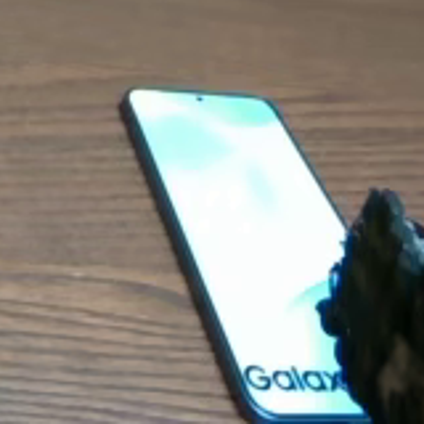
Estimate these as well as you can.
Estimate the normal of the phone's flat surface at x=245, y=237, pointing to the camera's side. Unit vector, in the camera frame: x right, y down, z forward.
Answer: (0.34, -0.67, -0.66)
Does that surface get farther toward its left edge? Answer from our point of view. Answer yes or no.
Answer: No
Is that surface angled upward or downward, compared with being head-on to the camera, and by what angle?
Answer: Up by 45 degrees
